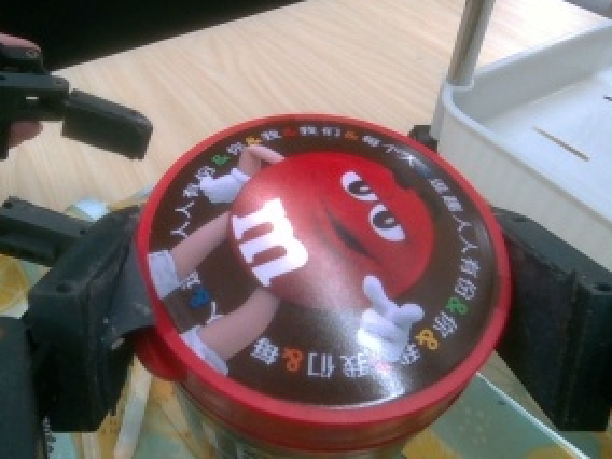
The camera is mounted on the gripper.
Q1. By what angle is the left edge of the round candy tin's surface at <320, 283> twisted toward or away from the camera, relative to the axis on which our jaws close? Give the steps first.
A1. Normal (right, down, forward): x=0.10, y=-0.58, z=-0.81
Line between the fingertips: x=1.00, y=0.00, z=0.09
Result: 1 degree toward

